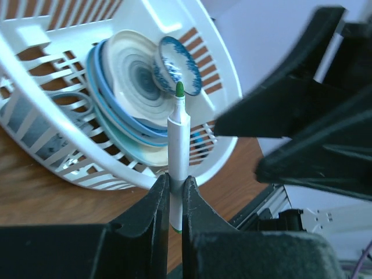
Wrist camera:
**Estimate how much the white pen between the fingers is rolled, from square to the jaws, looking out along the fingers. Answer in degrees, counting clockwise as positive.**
3

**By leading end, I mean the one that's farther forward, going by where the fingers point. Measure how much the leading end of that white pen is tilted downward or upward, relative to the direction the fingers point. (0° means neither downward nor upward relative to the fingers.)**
71 degrees up

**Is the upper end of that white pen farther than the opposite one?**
no

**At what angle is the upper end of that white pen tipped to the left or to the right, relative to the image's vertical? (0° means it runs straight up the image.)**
2 degrees right

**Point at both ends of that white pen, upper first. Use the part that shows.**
180,81 and 175,232

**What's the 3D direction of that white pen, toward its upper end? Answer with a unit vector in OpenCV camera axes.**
[0.05, -0.88, -0.48]

